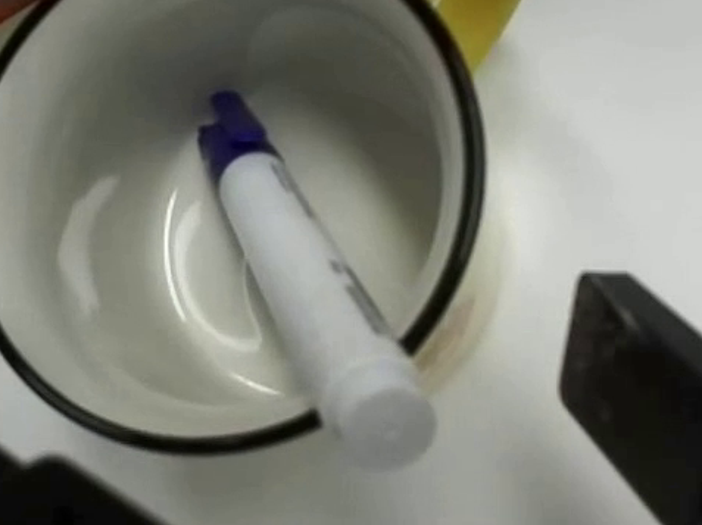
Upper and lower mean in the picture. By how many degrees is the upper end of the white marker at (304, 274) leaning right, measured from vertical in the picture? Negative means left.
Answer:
-28
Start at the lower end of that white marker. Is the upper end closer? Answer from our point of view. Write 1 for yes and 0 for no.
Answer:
0
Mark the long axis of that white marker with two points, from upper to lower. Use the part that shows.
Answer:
(210, 96) and (406, 464)
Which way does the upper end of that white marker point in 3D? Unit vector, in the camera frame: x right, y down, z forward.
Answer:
(-0.27, -0.44, 0.86)
